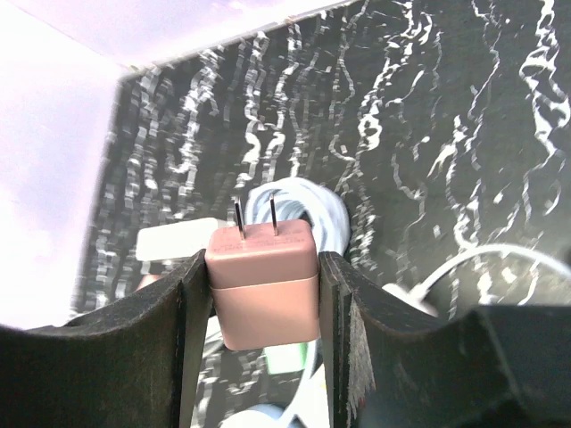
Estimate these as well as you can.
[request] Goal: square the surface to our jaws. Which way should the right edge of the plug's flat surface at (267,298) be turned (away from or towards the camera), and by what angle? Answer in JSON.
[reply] {"turn": "away", "degrees": 1}
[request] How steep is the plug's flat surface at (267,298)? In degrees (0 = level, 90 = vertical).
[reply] 49°
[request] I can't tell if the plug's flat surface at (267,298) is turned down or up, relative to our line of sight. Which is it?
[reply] Down
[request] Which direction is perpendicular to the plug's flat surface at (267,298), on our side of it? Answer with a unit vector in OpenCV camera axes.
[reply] [0.01, 0.40, -0.92]
